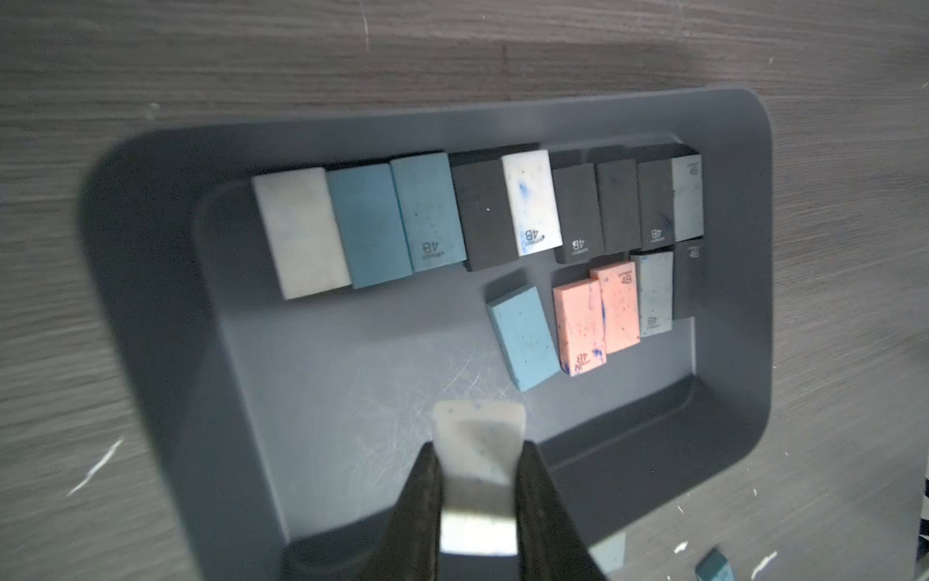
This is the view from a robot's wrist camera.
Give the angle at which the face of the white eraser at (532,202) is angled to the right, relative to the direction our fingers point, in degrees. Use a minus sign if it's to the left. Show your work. Normal (right, down, forward): x=0.32, y=0.12, z=-0.94
Fingers: x=0.02, y=-0.48, z=0.88
Result: 21
